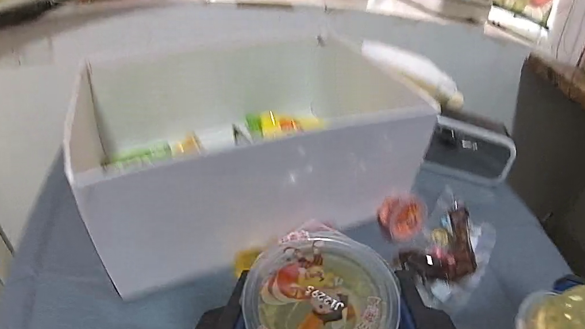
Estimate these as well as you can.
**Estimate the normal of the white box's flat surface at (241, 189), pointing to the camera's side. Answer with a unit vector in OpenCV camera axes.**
x=0.44, y=0.58, z=-0.68

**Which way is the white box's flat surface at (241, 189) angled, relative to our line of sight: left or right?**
right

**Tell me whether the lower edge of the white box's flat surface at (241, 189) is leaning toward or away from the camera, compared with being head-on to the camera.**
away from the camera

